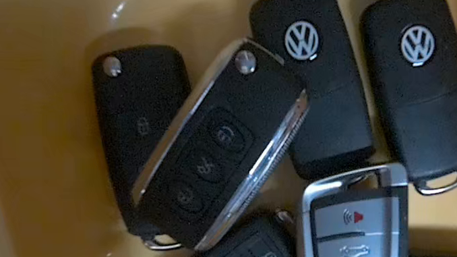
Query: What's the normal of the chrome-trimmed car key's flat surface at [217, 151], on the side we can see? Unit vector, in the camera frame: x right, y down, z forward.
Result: x=-0.21, y=-0.06, z=-0.98
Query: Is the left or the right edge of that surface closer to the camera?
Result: right
